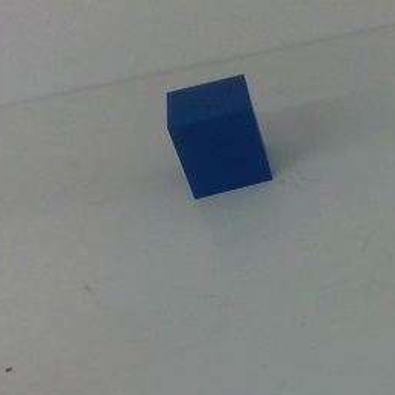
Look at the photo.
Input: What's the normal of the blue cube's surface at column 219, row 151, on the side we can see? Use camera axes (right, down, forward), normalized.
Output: (0.05, 0.52, -0.85)
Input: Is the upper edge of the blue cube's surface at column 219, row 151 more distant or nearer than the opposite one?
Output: nearer
